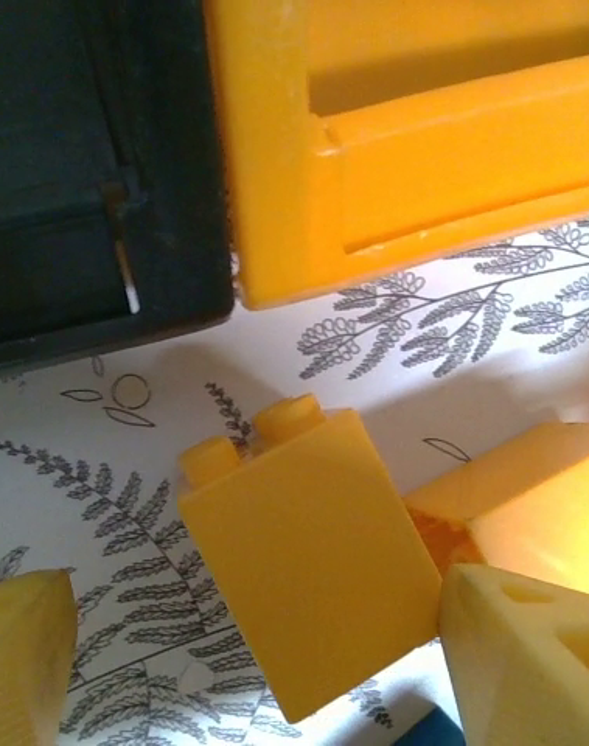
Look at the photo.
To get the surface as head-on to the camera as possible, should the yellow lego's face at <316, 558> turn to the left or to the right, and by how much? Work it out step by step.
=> Normal (right, down, forward): (0.18, -0.08, -0.98)
Result: Turn it 12 degrees left
